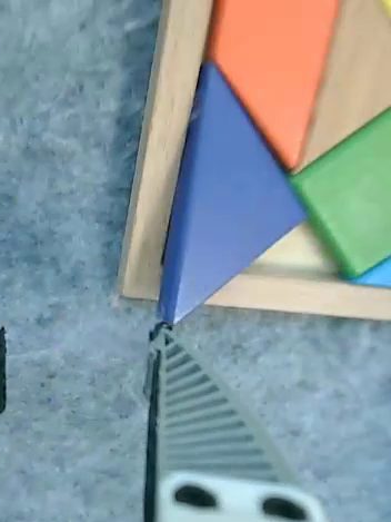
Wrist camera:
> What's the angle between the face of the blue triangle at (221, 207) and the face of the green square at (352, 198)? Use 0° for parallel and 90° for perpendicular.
15°.
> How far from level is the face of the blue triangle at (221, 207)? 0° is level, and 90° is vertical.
16°.
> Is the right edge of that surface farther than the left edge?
Yes.
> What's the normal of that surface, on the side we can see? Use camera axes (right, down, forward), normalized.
(0.45, 0.14, -0.88)
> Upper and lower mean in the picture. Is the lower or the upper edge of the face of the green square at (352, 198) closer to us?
Upper.
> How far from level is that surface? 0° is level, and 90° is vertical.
2°.
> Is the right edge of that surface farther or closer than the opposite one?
Farther.
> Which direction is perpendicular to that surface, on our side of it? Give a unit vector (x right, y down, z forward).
(0.26, 0.32, -0.91)
